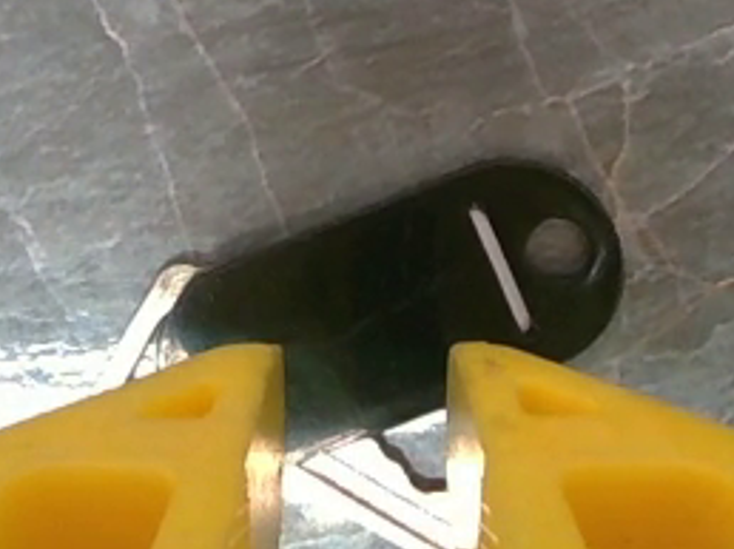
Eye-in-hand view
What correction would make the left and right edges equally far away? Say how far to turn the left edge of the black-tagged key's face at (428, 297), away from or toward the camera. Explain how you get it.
Normal (right, down, forward): (-0.09, 0.35, -0.93)
Result: turn it 2° toward the camera
